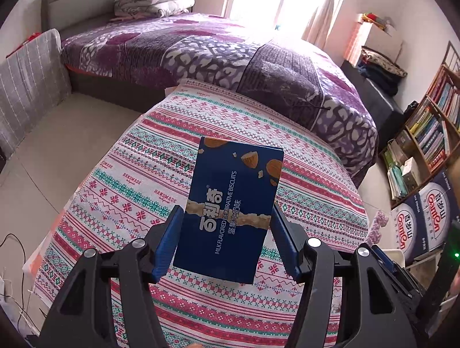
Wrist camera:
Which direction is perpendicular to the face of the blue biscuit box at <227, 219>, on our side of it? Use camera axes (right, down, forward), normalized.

(-0.02, -0.10, -1.00)

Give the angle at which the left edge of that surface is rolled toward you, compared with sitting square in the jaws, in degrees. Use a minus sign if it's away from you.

-3

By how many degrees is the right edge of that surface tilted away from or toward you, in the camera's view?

2° toward me

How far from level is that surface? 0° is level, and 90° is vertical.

30°

